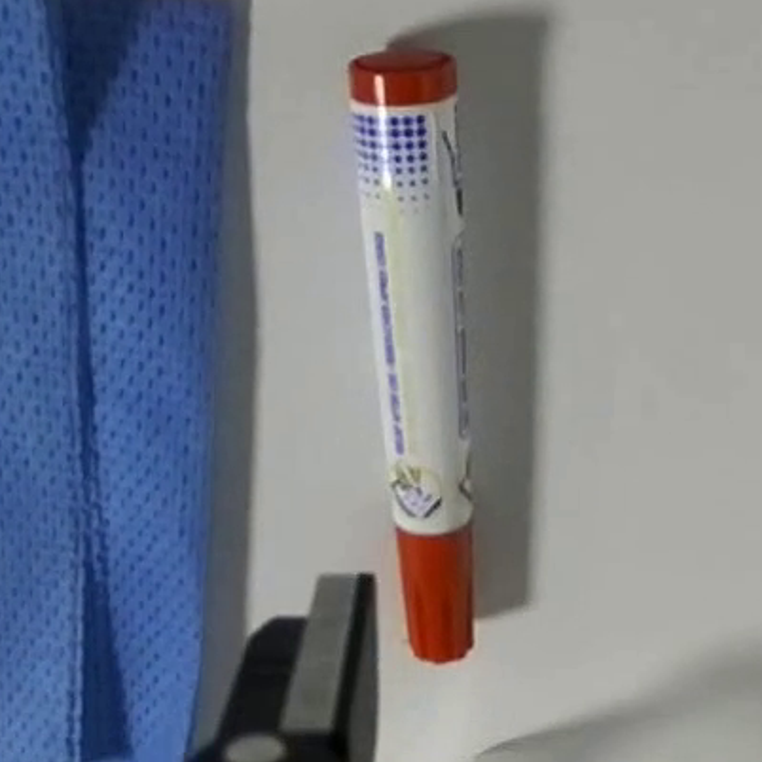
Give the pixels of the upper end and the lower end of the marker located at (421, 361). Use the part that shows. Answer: (402, 51) and (440, 661)
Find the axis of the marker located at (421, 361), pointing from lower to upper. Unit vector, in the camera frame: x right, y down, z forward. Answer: x=-0.07, y=-0.89, z=-0.44
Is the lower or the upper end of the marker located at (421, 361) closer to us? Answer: The upper end.
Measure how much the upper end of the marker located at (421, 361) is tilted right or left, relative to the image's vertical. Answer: 4° left.
